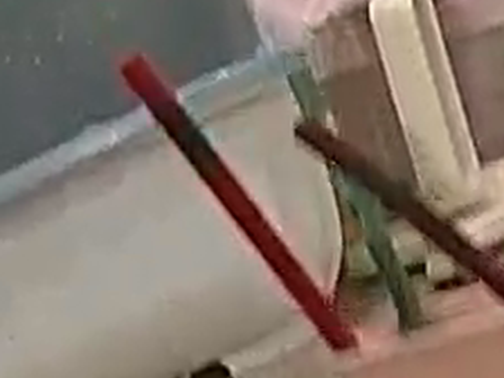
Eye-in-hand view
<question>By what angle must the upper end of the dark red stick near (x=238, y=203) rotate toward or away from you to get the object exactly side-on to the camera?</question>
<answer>turn it away from me by 4°</answer>
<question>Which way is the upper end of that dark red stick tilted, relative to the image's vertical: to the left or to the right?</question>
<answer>to the left</answer>
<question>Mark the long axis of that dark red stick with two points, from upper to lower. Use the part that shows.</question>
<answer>(x=124, y=57) and (x=352, y=352)</answer>
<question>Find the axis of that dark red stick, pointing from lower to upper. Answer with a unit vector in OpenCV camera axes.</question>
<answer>(-0.60, -0.80, -0.06)</answer>
